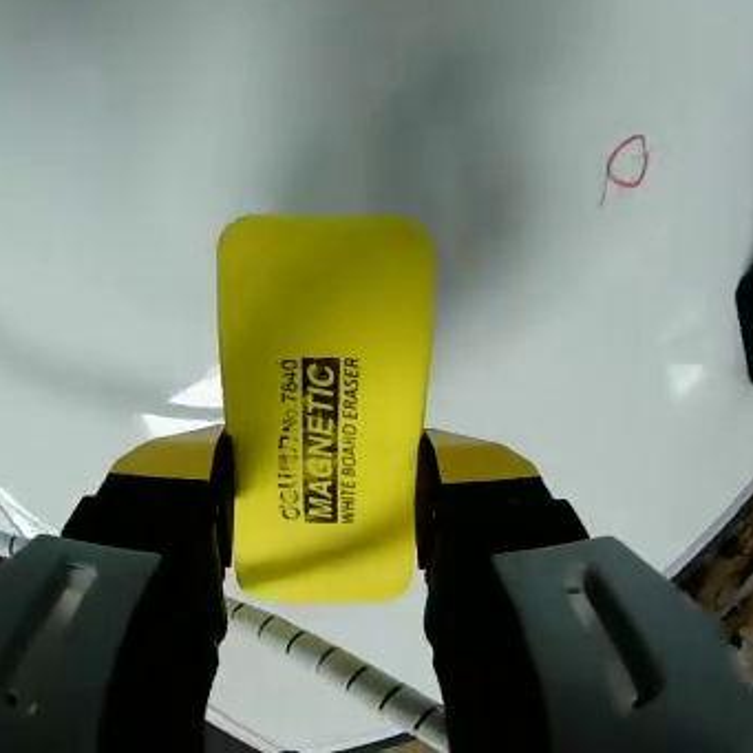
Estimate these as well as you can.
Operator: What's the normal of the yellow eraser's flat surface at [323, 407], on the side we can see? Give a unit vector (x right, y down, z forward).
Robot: (0.08, 0.24, -0.97)
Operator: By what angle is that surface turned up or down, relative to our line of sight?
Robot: 18° down
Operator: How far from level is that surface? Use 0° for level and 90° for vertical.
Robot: 5°
